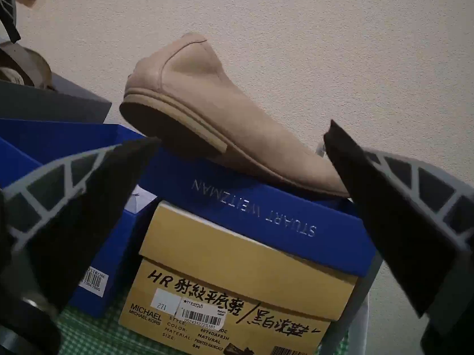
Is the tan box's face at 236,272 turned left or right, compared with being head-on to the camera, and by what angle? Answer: 3 degrees left.
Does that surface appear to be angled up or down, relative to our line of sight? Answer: Down.
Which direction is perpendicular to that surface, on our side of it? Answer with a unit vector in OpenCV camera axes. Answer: (-0.05, 0.23, -0.97)
